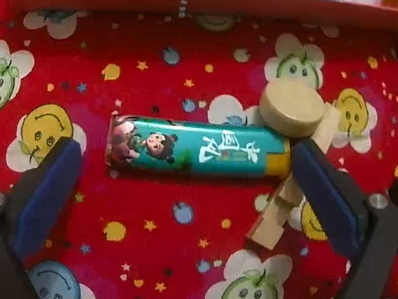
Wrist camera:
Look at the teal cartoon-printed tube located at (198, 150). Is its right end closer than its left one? No.
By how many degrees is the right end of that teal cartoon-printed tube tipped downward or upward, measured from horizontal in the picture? Down by 5 degrees.
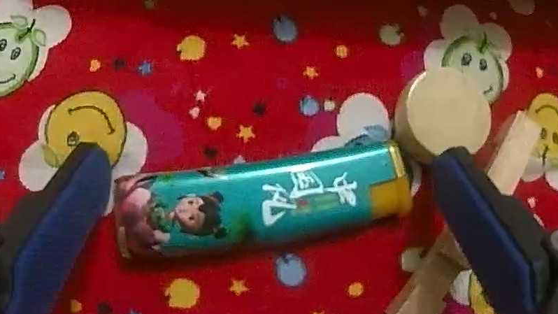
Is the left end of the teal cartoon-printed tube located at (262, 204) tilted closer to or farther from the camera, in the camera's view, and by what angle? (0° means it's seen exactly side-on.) Closer by 9 degrees.
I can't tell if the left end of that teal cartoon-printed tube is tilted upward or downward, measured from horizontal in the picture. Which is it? Down.
